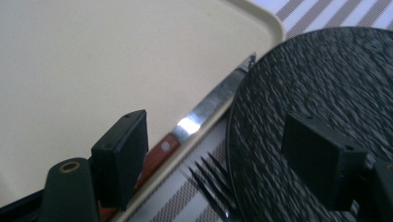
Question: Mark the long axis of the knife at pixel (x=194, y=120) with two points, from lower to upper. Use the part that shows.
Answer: (x=129, y=186) and (x=258, y=55)

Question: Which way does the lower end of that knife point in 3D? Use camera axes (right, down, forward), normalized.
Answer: [-0.68, 0.68, -0.25]

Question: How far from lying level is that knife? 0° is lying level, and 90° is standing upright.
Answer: 0 degrees.

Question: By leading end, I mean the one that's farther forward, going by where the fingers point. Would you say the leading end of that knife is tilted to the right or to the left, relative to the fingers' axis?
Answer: To the right.

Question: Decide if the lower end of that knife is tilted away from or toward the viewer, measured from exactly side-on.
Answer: Toward the viewer.

